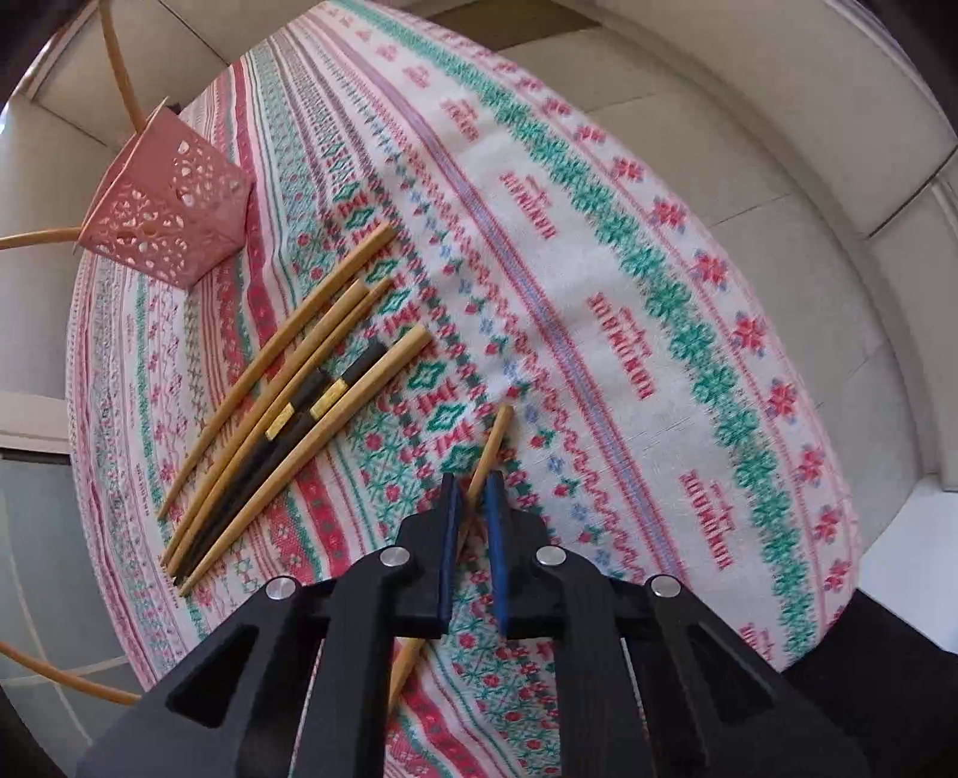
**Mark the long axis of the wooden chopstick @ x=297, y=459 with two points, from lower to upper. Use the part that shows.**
x=181, y=595 and x=427, y=329

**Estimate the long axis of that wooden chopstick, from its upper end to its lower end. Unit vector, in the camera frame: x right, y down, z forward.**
(-0.74, 0.66, 0.08)

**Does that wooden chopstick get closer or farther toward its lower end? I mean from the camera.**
farther

